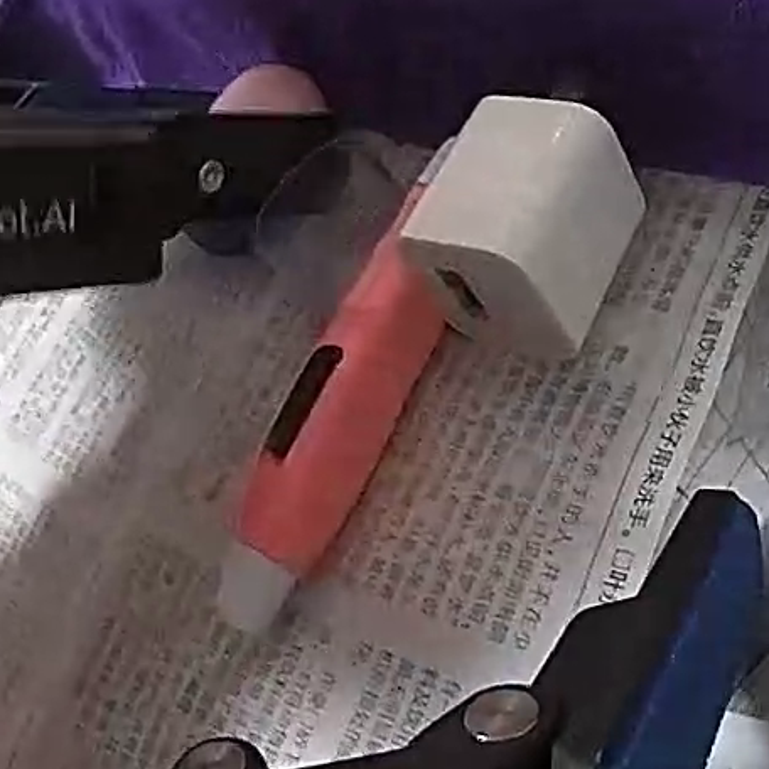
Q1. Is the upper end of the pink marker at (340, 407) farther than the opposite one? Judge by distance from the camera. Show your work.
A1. Ends: upper (452, 188); lower (247, 633)
Axis, lower to upper (right, down, forward): (0.44, -0.86, 0.27)
Result: Yes

